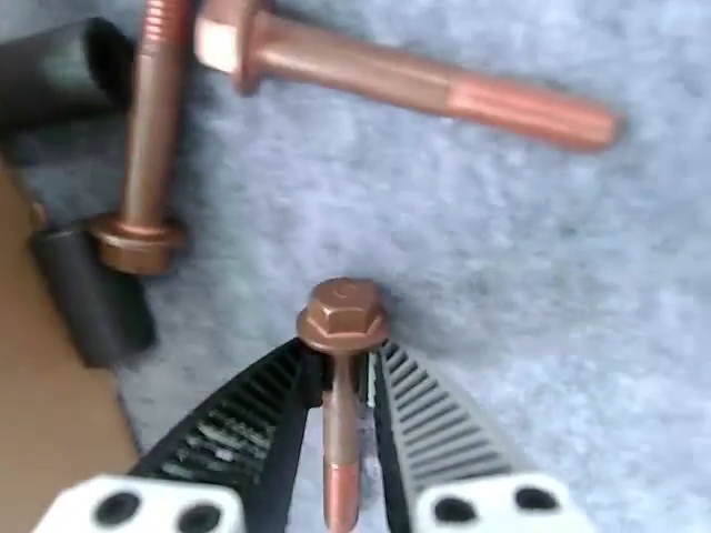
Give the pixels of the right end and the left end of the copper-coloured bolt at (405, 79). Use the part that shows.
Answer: (617, 132) and (195, 27)
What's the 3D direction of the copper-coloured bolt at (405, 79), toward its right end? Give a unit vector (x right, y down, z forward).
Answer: [0.97, 0.25, -0.01]
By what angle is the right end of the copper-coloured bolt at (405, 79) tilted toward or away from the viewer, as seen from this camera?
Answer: 0 deg
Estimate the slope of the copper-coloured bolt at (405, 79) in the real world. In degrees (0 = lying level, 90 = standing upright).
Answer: 5 deg
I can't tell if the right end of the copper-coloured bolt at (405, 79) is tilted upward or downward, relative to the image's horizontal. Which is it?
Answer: Downward
